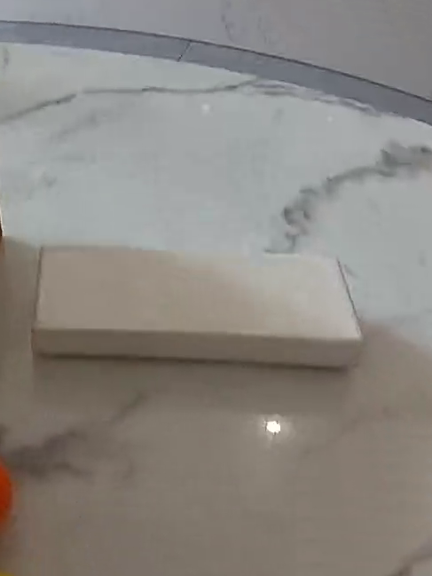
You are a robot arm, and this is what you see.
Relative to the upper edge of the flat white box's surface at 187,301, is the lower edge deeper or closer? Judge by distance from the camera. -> closer
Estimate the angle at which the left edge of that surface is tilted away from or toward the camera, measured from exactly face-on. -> toward the camera by 7 degrees
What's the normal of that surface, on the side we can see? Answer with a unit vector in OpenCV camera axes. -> [0.11, -0.76, -0.64]
